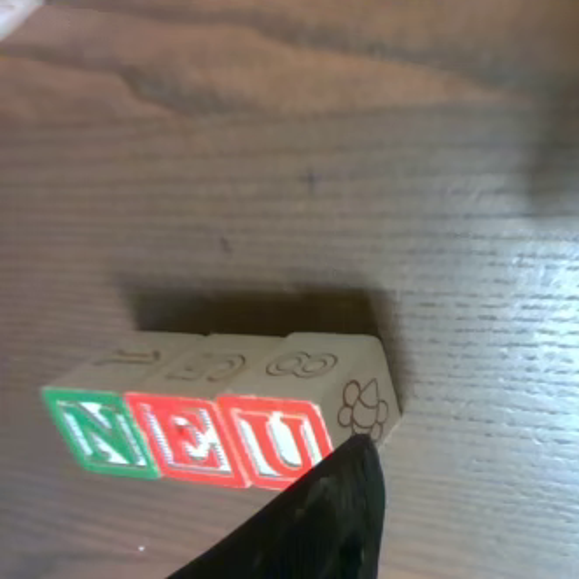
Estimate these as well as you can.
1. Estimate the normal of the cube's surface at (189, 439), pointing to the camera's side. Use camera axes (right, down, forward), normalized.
x=-0.58, y=0.44, z=-0.69
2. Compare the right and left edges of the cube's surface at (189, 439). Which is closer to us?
The right edge
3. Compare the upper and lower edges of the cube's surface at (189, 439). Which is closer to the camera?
The upper edge
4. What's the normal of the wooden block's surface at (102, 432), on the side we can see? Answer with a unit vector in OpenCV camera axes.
x=-0.57, y=0.44, z=-0.69
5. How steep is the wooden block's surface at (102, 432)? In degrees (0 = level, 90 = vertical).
1 degree
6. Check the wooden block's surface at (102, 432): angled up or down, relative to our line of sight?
Down
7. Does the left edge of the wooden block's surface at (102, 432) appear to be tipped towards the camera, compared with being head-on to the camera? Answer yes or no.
No
